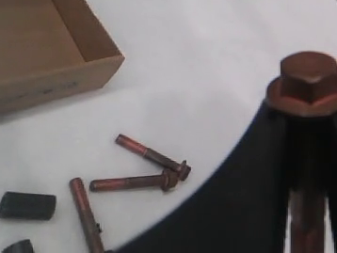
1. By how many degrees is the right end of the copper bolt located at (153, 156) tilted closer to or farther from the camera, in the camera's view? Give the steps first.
Ends: right (189, 173); left (116, 138)
Axis, left to right (right, down, forward): (0.88, 0.47, 0.10)
Result: 6 degrees farther
